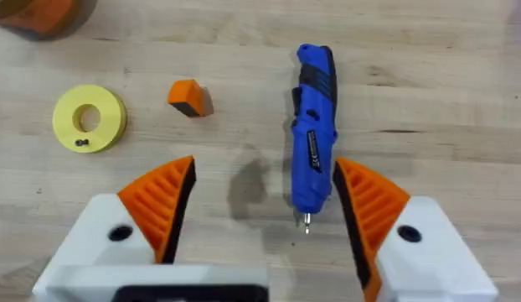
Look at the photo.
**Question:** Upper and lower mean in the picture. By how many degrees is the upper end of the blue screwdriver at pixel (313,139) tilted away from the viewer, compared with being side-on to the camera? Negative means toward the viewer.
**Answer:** 10

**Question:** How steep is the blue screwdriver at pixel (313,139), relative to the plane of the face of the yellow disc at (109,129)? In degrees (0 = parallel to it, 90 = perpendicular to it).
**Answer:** 2 degrees.

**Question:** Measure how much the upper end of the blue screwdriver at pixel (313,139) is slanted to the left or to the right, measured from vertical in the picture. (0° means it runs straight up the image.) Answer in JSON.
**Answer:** {"direction": "right", "degrees": 4}

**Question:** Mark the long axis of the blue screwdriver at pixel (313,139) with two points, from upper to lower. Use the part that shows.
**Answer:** (319,43) and (307,232)

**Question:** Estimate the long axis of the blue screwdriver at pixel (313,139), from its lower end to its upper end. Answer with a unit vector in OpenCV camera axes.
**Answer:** [0.08, -0.99, 0.11]

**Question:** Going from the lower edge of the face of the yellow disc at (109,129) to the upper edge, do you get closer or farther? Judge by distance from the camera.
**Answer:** Farther.

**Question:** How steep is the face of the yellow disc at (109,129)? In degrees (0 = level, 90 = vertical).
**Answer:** 1 degree.

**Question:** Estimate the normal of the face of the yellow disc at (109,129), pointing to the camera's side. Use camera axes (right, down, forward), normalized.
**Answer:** [-0.03, -0.07, -1.00]

